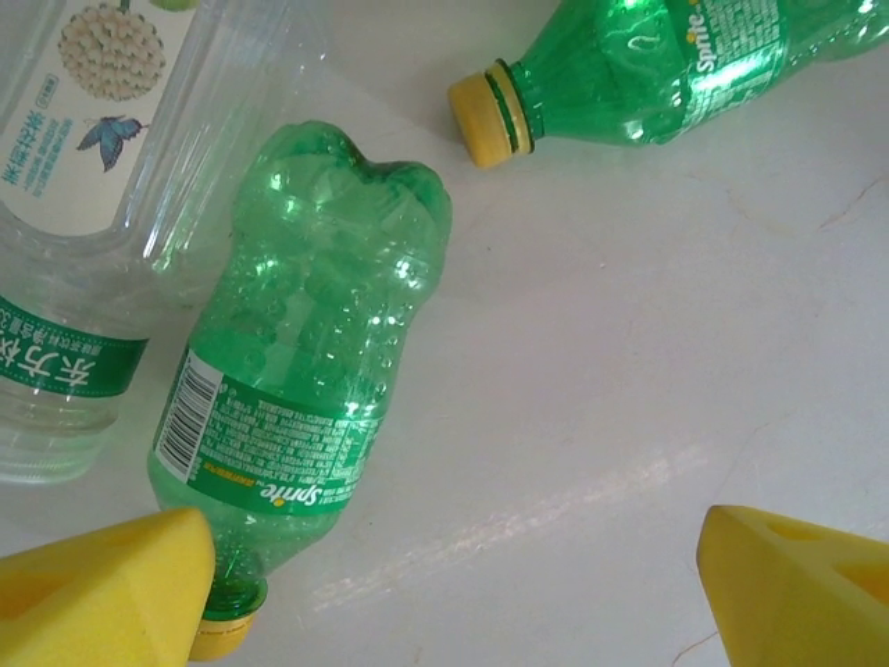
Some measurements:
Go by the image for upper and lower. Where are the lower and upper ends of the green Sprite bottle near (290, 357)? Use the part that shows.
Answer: (221, 600) and (355, 134)
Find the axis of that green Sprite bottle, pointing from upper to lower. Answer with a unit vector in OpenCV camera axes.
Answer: (-0.29, 0.95, 0.06)
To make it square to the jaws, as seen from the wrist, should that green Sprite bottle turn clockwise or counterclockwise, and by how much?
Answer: turn it counterclockwise by 19°
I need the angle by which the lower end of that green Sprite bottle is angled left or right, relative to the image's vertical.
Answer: left by 16°
